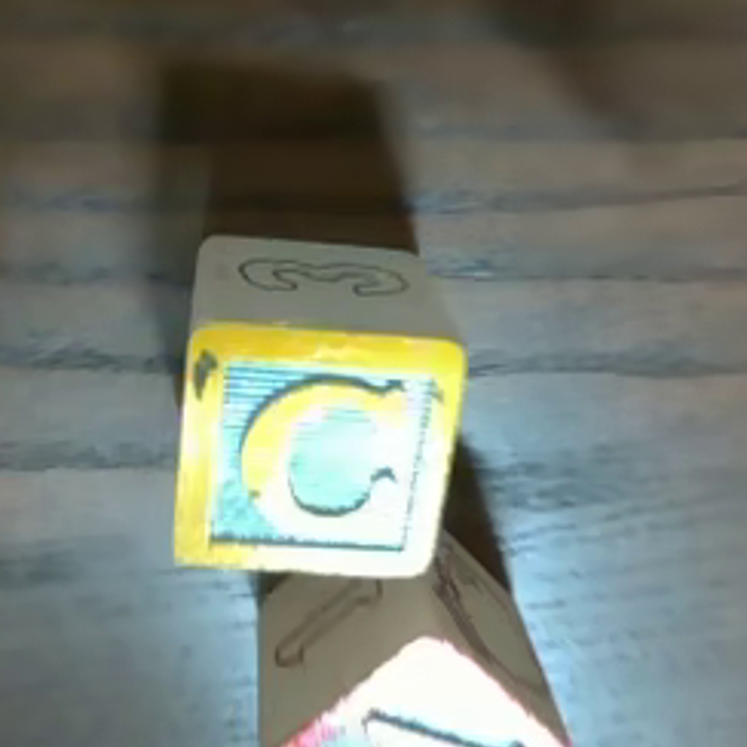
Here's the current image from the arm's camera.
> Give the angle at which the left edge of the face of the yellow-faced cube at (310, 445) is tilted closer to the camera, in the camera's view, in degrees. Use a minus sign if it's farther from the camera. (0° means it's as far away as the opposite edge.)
5
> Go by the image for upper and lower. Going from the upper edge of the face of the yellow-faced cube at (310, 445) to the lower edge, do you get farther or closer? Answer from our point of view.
Farther.
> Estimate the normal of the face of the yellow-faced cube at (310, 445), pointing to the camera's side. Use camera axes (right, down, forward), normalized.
x=0.13, y=0.44, z=-0.89
